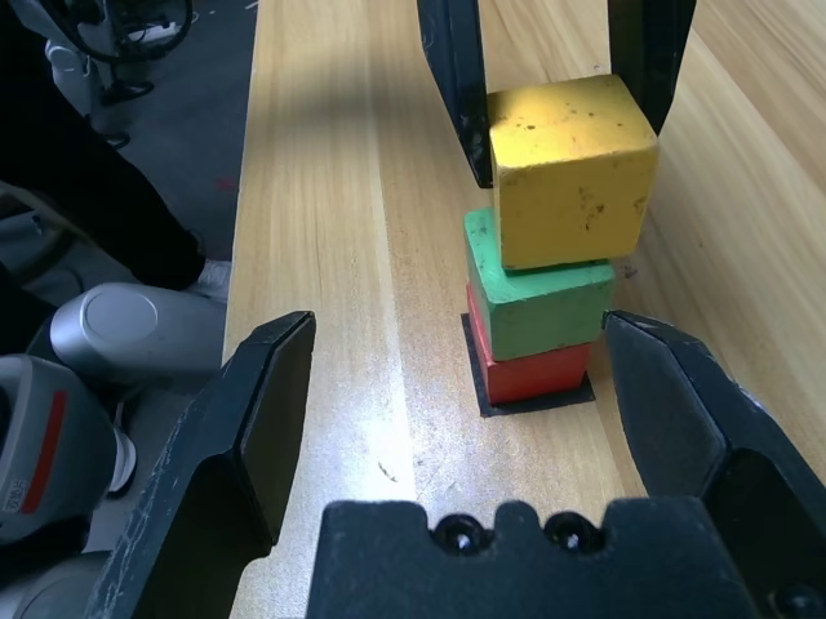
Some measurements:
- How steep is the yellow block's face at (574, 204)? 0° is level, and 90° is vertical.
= 85°
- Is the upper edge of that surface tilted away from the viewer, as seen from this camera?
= no
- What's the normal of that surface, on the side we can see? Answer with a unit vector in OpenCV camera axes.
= (0.00, 0.78, -0.62)
